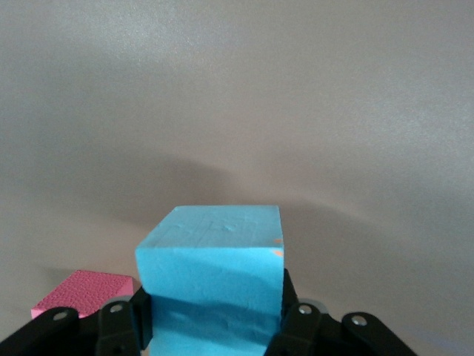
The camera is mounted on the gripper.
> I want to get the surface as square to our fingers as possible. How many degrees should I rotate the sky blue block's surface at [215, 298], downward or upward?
turn it up by 7 deg
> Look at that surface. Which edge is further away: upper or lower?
lower
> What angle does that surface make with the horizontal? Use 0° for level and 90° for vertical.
3 deg
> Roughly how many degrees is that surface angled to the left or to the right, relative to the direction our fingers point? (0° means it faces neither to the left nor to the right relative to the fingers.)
left by 5 deg
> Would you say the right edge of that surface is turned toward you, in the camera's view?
yes
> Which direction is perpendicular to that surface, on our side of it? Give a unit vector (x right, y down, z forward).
[-0.09, 0.21, -0.97]
